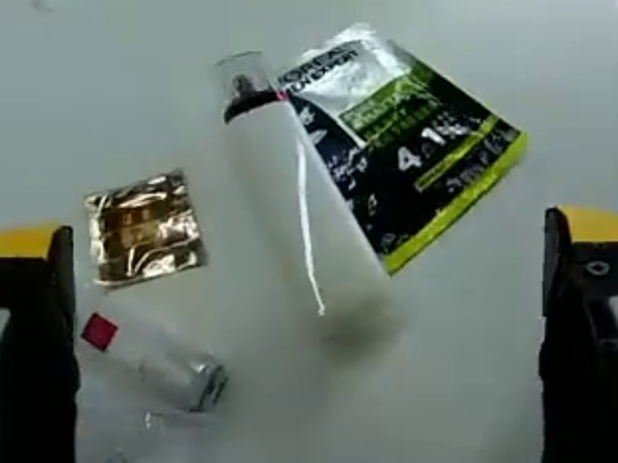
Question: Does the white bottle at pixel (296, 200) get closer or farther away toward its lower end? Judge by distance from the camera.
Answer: closer

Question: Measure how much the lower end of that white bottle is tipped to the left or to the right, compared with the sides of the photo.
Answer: 26 deg right

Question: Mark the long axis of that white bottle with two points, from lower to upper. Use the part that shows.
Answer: (367, 337) and (232, 57)

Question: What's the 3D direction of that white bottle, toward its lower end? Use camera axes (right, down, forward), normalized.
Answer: (0.38, 0.82, -0.42)

